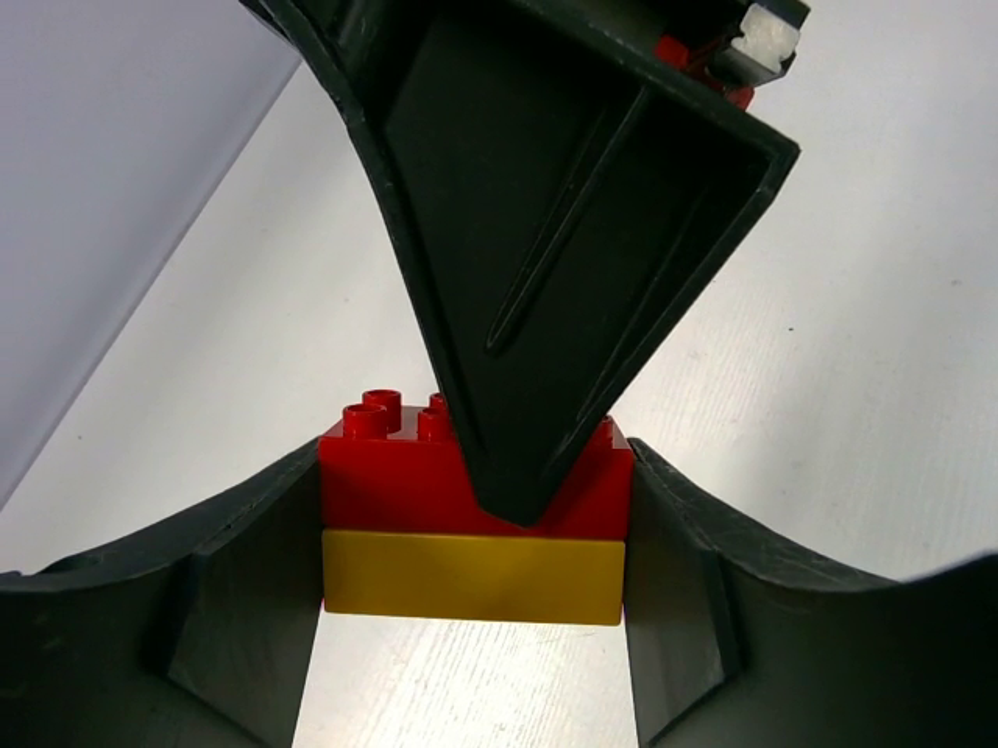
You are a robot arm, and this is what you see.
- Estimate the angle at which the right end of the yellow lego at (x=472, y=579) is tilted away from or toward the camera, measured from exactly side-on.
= 3° toward the camera
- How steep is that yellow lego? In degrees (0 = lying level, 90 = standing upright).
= 17°
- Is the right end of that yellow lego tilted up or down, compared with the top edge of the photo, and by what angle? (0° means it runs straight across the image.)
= 3° down
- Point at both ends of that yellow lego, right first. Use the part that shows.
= (x=625, y=586) and (x=319, y=572)
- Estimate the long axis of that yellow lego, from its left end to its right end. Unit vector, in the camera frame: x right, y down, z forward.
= (1.00, 0.03, -0.02)
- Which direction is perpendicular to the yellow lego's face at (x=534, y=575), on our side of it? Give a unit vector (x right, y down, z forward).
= (-0.12, 0.40, -0.91)
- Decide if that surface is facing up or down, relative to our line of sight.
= Down
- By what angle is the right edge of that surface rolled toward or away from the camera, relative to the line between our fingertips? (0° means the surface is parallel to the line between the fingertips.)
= 7° toward the camera
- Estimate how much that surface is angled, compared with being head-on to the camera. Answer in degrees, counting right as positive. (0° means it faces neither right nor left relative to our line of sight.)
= -6
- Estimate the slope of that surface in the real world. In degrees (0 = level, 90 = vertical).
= 50°
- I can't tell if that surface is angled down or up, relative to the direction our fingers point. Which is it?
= Up
